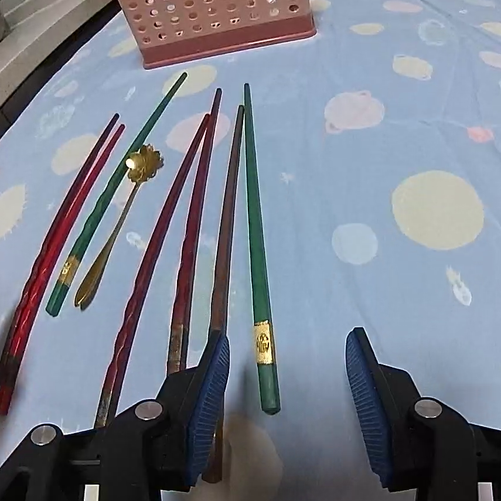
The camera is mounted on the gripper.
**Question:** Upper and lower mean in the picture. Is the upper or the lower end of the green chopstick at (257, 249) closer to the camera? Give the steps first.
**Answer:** Ends: upper (247, 84); lower (271, 415)
Axis, lower to upper (right, down, forward): [-0.05, -0.83, 0.55]
Result: The lower end

